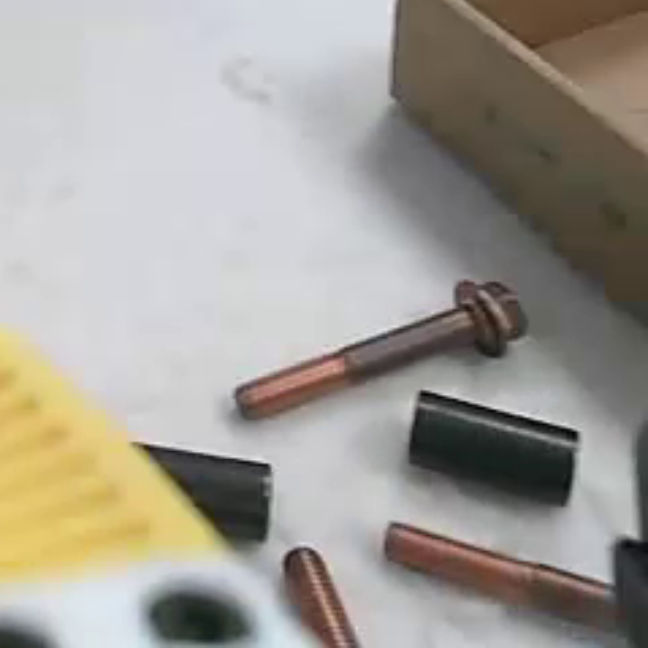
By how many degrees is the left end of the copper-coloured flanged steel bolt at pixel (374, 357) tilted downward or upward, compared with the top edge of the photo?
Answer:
20 deg downward
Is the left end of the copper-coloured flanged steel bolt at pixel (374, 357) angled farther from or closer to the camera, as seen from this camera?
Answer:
closer to the camera
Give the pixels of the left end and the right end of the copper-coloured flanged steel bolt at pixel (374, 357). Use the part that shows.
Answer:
(237, 405) and (519, 305)
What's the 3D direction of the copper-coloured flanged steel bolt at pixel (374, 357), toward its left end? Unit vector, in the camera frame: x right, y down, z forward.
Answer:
(-0.89, 0.37, -0.28)
